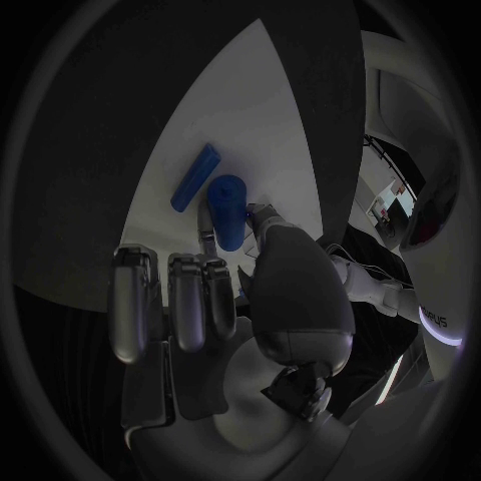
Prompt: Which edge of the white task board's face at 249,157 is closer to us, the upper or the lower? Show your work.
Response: Normal (right, down, forward): (0.33, 0.80, -0.49)
Result: The upper edge

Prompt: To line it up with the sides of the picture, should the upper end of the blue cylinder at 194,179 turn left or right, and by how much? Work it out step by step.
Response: Ends: upper 215,150; lower 175,208
Result: Turn it 35° left

